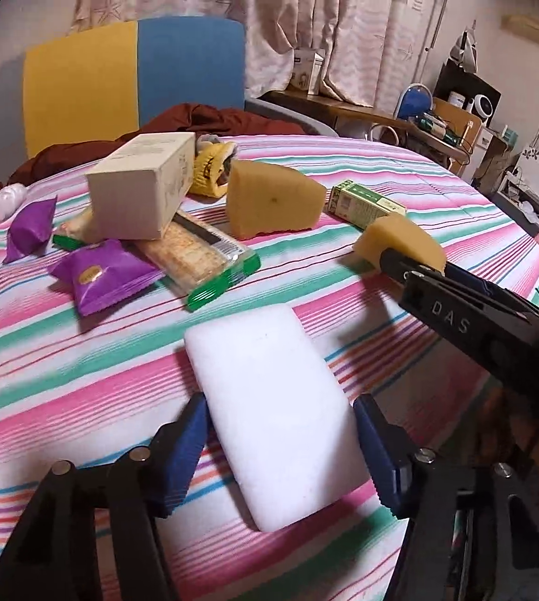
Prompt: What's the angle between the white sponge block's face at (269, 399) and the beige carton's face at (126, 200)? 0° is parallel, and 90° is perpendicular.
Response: 84 degrees

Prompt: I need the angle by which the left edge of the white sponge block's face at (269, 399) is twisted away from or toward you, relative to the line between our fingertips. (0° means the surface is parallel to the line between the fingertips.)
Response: Toward me by 7 degrees

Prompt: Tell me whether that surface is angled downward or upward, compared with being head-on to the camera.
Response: Upward

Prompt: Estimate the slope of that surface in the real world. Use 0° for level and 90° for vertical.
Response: 5 degrees

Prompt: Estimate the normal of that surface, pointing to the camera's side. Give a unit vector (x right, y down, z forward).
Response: x=0.10, y=-0.62, z=-0.78

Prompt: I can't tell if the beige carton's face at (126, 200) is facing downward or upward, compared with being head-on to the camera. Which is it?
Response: Downward

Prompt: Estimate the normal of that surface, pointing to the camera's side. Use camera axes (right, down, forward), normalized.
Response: x=0.03, y=0.71, z=-0.71

